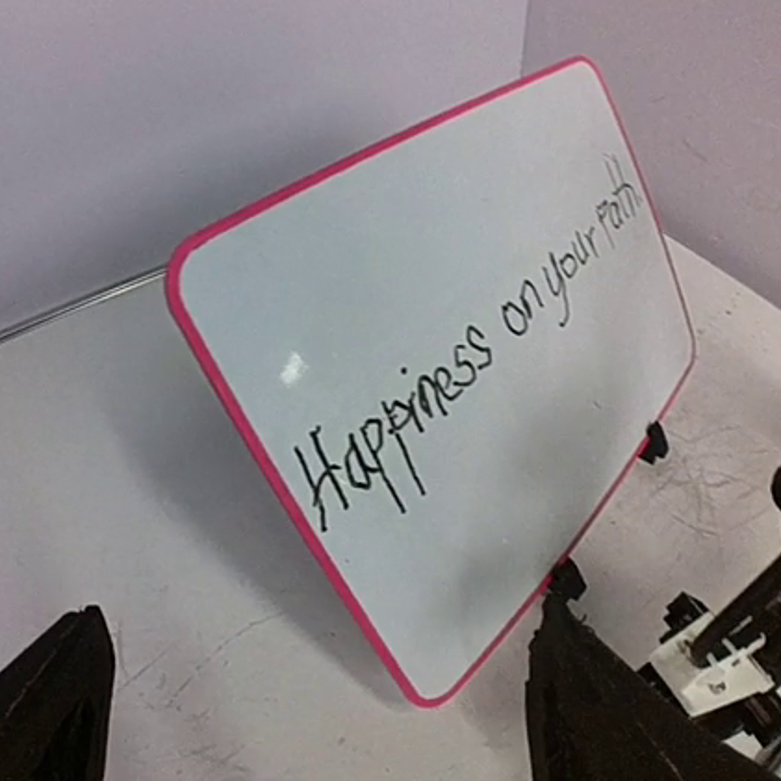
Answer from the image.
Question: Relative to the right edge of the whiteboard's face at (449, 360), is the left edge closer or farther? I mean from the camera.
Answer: Closer

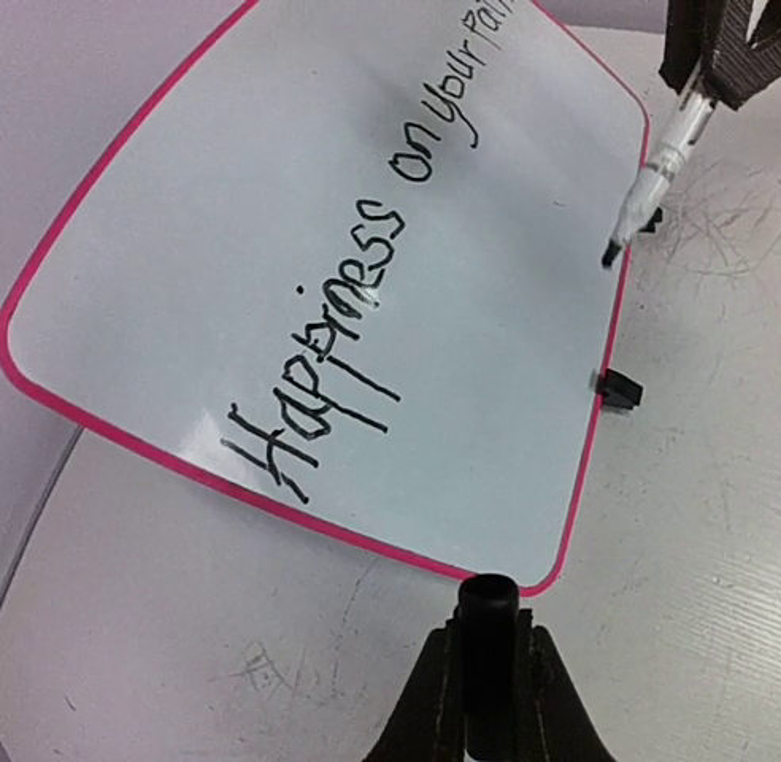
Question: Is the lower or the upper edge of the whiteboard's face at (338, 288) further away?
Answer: Upper

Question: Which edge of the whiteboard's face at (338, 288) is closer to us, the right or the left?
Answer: Left

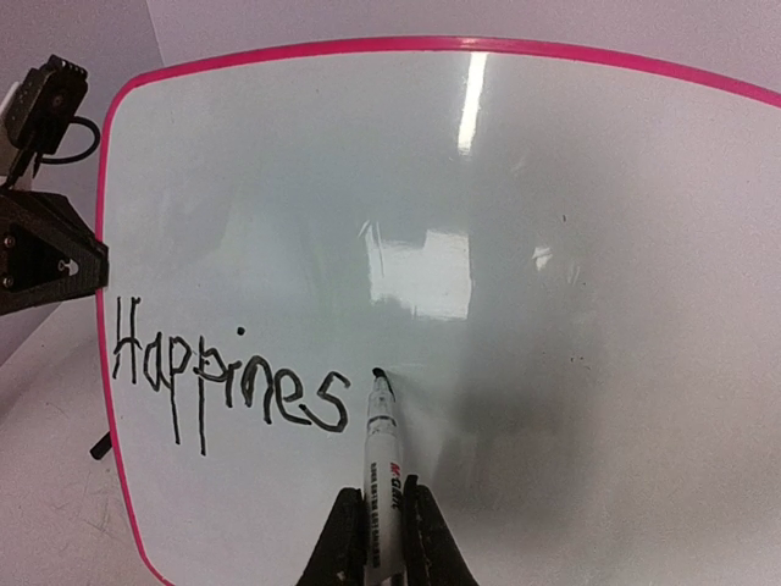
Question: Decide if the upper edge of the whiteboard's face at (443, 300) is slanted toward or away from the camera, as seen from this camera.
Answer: Toward

